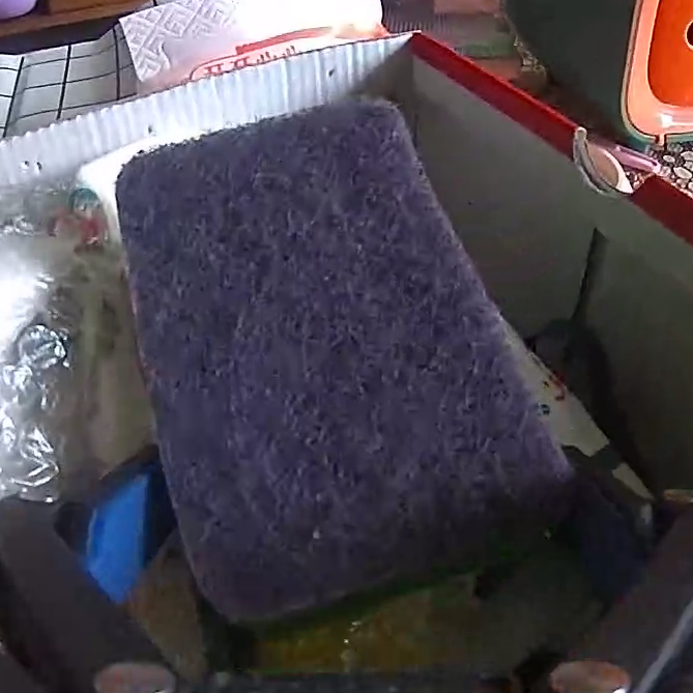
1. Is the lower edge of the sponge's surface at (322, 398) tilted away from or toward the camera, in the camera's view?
toward
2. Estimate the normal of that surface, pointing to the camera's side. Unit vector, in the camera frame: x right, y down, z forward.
(-0.13, -0.56, -0.82)
